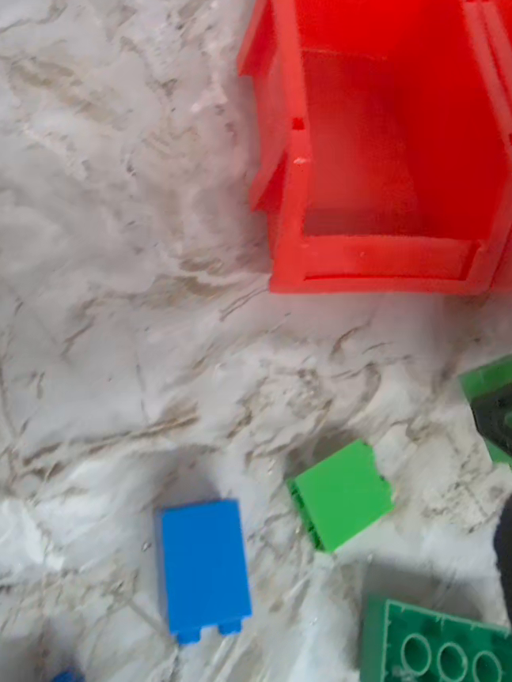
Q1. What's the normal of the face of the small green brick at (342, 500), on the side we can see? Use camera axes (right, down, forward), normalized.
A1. [0.25, -0.23, -0.94]

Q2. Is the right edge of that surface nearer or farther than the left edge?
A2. farther

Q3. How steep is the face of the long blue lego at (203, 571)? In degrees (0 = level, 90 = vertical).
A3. 0°

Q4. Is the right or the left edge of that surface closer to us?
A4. the left edge

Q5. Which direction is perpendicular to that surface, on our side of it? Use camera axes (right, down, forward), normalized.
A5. [0.27, -0.24, -0.93]

